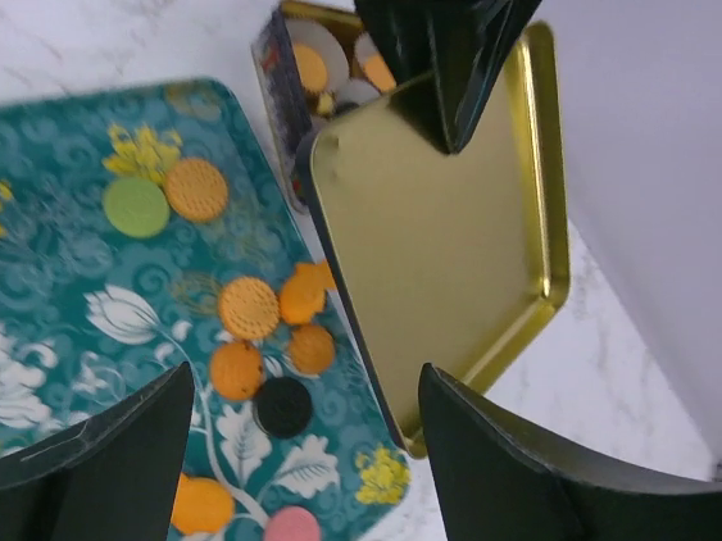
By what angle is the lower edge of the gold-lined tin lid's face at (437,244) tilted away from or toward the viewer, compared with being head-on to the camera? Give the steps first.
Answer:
Normal (right, down, forward): [0.71, 0.12, -0.69]
Result: Away by 9 degrees.
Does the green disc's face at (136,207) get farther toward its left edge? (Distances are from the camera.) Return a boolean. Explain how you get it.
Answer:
Normal (right, down, forward): [0.57, -0.24, -0.78]
Result: False
